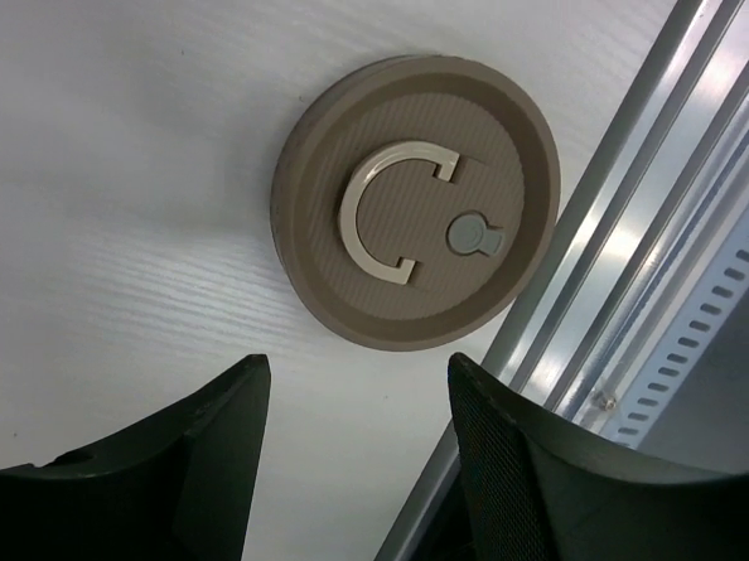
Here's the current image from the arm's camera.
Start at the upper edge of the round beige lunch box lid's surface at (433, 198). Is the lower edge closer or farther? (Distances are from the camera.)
farther
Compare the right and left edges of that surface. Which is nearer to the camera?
left
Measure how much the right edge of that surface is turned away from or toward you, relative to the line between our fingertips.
18 degrees away
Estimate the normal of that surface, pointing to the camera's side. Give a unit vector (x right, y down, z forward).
[0.34, 0.36, -0.87]
